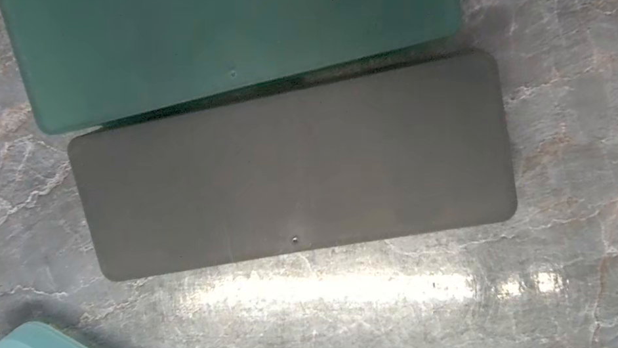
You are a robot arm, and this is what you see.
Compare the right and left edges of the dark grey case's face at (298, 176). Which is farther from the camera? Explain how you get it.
Normal (right, down, forward): x=-0.22, y=0.26, z=-0.94
Result: Left
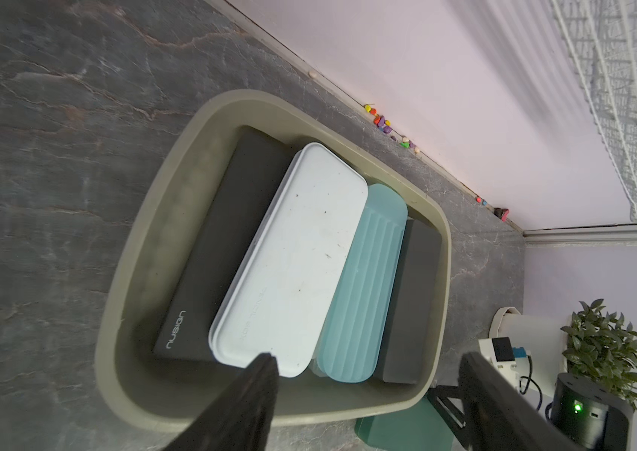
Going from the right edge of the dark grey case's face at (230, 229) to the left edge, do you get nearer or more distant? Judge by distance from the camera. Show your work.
Normal (right, down, forward): x=0.44, y=-0.11, z=-0.89
Result: Nearer
